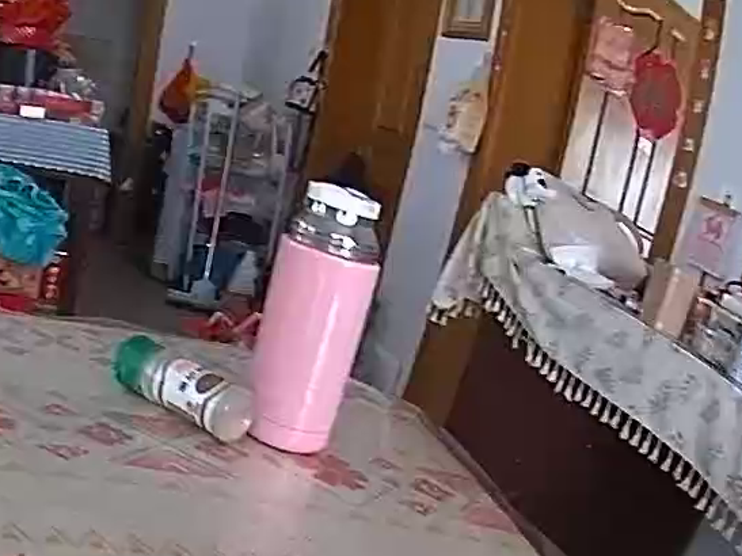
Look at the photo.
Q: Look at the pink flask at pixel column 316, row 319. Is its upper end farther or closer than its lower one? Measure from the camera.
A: Closer.
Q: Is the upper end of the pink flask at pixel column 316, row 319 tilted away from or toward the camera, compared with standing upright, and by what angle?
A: Away from the camera by 3 degrees.
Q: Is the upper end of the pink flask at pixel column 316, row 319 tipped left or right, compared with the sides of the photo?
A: Right.
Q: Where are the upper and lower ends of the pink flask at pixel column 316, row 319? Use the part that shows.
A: column 343, row 187 and column 283, row 450
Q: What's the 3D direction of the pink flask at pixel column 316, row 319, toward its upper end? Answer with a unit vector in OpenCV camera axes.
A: x=0.26, y=-0.96, z=-0.10
